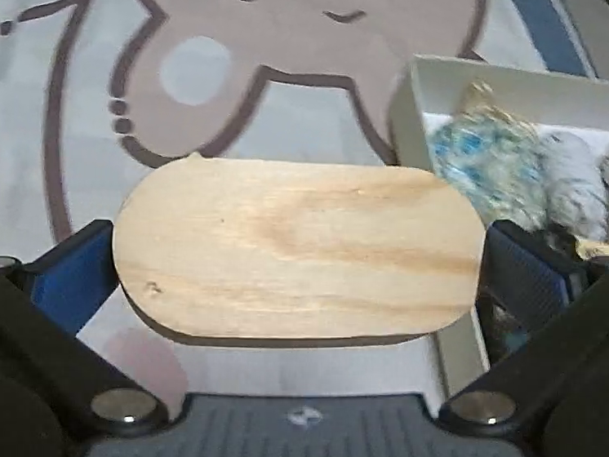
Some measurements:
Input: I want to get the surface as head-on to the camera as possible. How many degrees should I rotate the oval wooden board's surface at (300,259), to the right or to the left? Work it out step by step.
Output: Normal (right, down, forward): (0.12, -0.40, -0.91)
Result: turn it left by 7°
